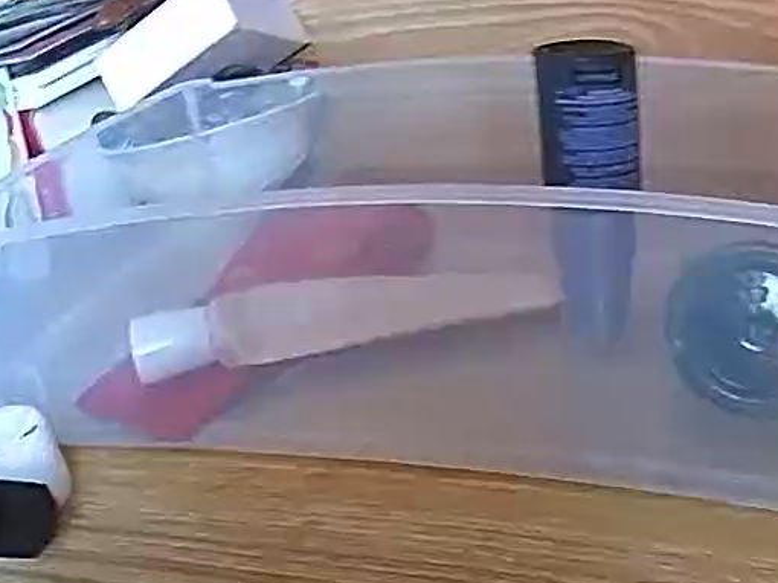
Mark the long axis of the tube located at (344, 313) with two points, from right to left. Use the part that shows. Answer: (561, 289) and (129, 352)
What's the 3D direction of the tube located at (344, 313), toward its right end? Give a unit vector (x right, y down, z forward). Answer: [0.88, -0.12, -0.47]
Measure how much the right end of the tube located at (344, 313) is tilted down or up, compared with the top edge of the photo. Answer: 8° up.
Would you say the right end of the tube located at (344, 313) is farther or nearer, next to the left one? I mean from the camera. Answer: Nearer.
